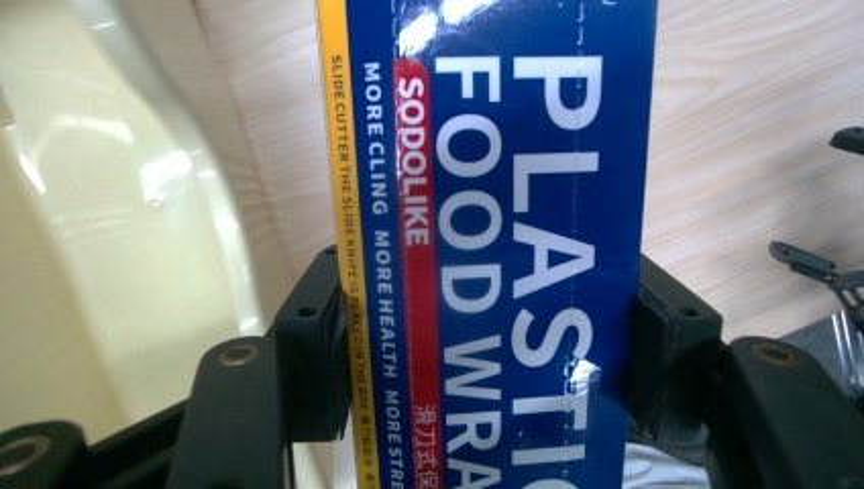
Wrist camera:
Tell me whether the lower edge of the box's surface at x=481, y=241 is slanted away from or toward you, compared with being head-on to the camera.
away
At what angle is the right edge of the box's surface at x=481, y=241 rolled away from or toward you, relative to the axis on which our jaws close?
away by 3 degrees
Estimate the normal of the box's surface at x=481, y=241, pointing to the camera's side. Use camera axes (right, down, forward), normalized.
x=0.05, y=0.23, z=-0.97
